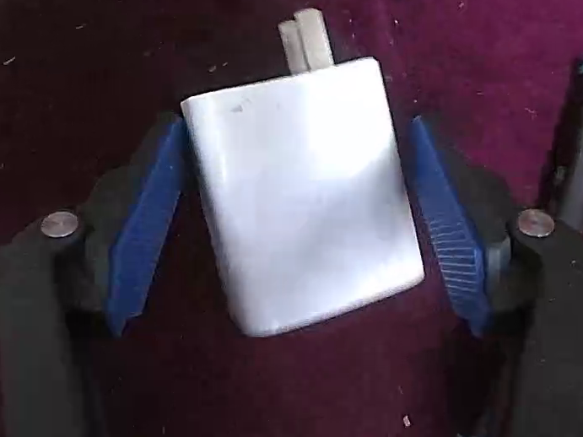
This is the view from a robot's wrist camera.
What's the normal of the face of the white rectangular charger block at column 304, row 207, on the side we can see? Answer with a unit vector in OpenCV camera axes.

[0.25, 0.17, -0.95]

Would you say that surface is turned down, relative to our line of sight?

Yes

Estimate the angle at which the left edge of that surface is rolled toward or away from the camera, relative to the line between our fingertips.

14 degrees toward the camera

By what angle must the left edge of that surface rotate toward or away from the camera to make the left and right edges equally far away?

Turn it 16 degrees away from the camera

